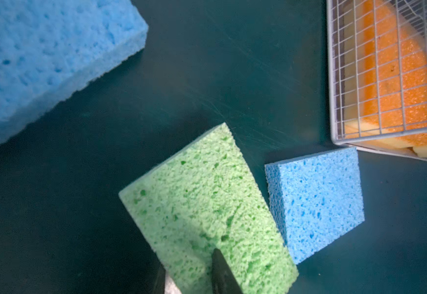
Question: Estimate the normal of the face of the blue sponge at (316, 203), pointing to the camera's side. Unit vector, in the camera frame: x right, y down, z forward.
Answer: (0.53, -0.09, -0.84)

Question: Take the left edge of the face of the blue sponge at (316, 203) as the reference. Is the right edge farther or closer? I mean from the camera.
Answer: farther

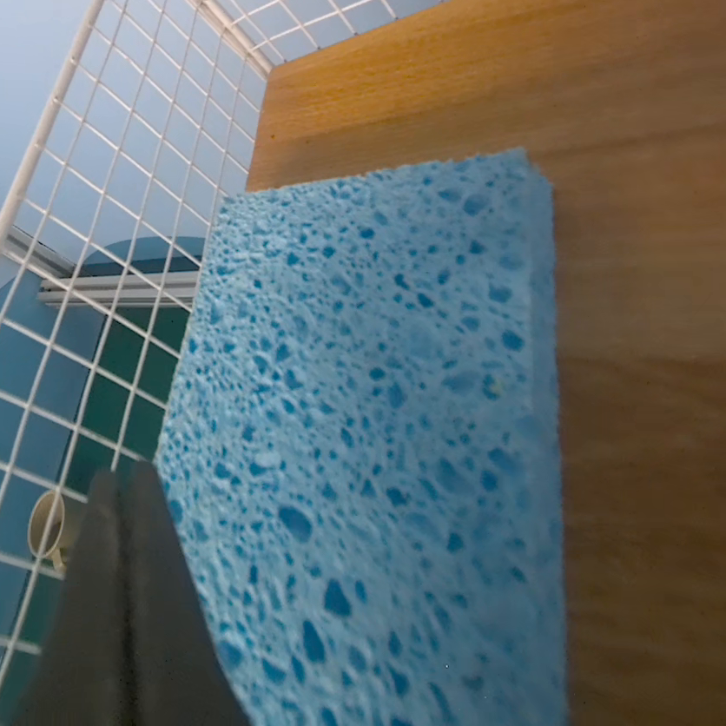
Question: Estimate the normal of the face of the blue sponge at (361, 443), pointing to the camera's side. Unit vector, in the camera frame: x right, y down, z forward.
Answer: (-0.41, -0.34, -0.85)

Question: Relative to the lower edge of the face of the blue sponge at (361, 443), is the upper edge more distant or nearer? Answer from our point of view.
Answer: more distant

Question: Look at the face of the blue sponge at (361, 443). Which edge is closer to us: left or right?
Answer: the right edge

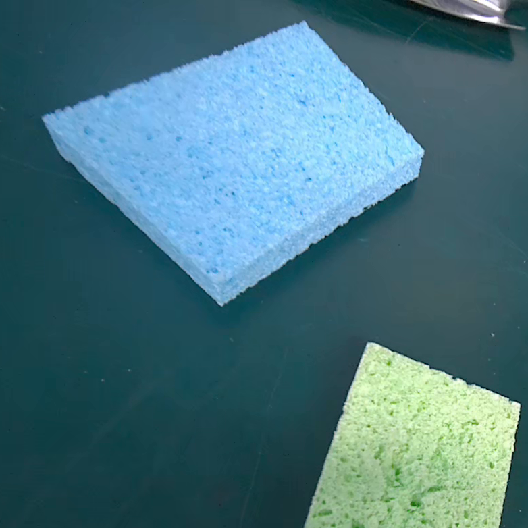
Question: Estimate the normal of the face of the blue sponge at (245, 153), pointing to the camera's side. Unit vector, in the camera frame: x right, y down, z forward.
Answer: (0.00, -0.55, -0.84)

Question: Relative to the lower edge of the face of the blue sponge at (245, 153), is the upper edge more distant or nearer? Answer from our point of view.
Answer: more distant

